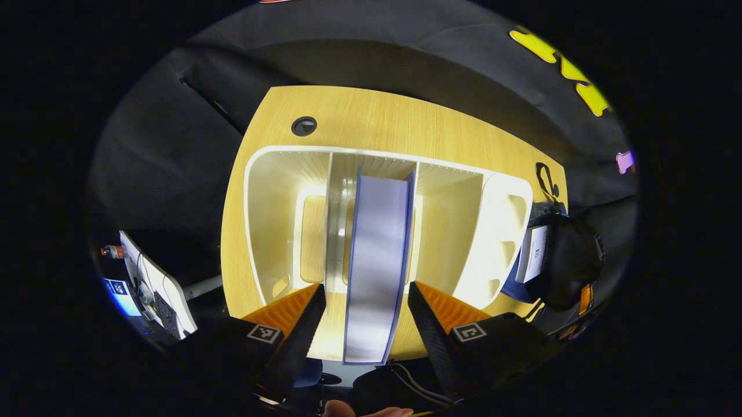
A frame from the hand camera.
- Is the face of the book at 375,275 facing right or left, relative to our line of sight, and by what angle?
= Right by 8°.
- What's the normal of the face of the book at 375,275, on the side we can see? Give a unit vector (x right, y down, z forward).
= (0.10, -0.09, -0.99)
